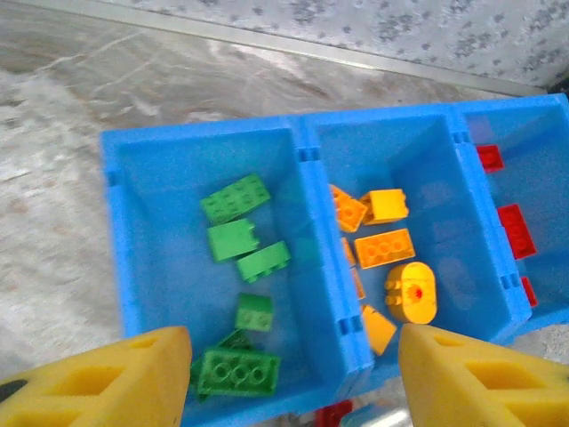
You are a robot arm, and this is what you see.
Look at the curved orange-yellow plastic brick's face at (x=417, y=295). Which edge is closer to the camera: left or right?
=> left
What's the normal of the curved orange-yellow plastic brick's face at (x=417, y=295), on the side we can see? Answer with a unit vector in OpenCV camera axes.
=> (0.19, -0.23, -0.95)
